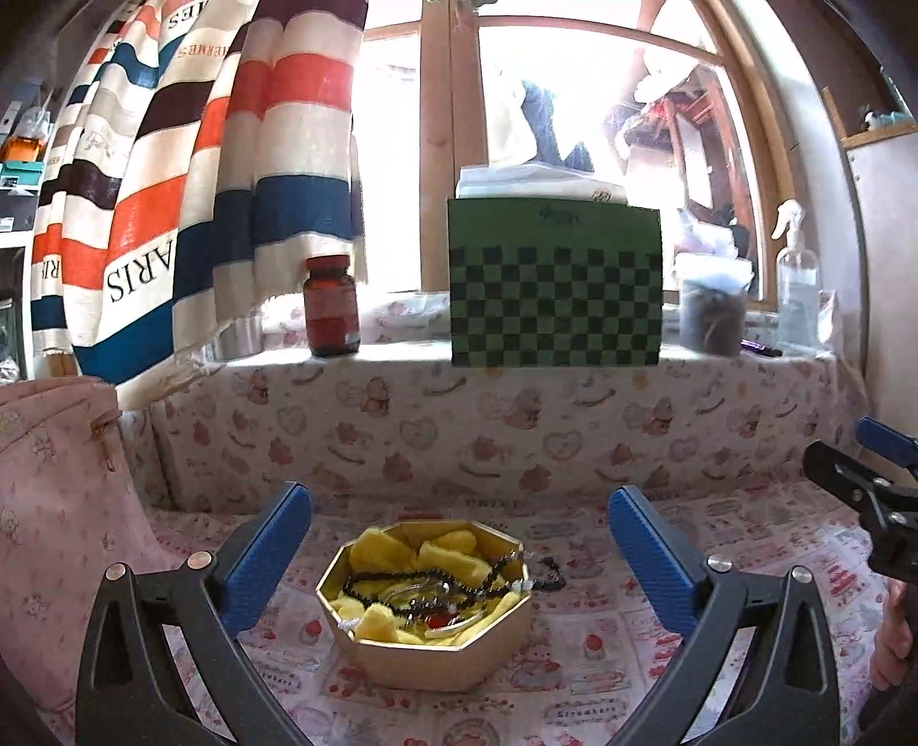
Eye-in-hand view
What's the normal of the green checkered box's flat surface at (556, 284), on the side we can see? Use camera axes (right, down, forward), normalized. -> [-0.08, 0.27, -0.96]
